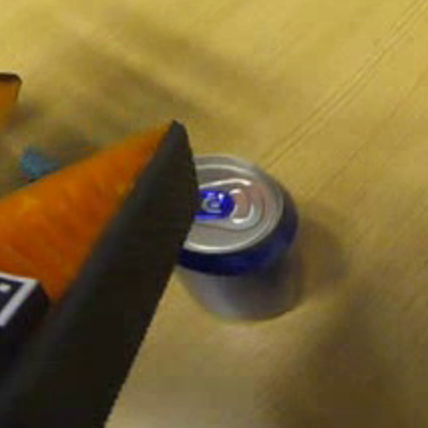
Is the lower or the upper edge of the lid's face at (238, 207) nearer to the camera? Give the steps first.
Normal (right, down, forward): [-0.12, -0.33, -0.94]
Result: the lower edge
